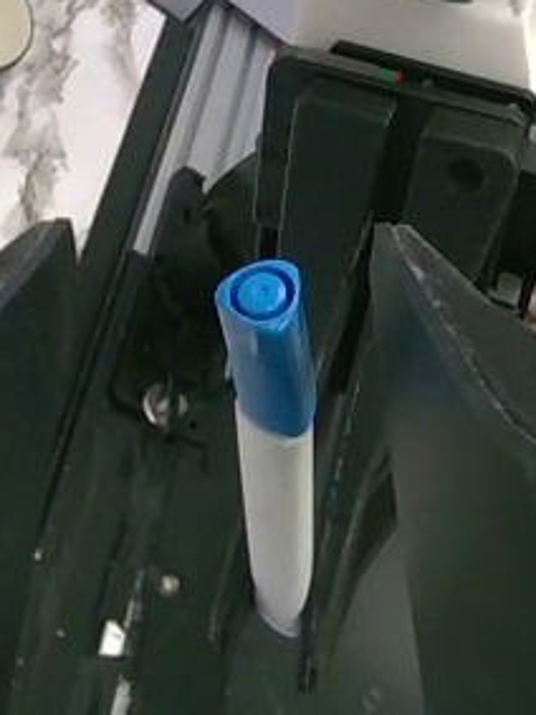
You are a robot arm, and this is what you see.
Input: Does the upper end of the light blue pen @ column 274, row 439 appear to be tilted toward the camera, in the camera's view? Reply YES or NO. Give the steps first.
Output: Ends: upper column 261, row 261; lower column 289, row 635
Axis, lower to upper (right, down, forward): x=-0.04, y=-0.54, z=-0.84
Result: YES
